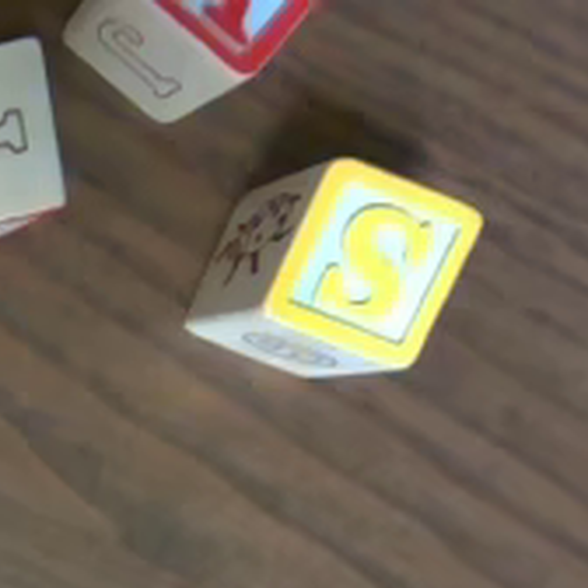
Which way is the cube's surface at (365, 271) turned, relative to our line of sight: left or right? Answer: Right.
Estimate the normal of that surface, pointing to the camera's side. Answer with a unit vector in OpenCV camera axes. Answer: x=0.49, y=-0.07, z=-0.87
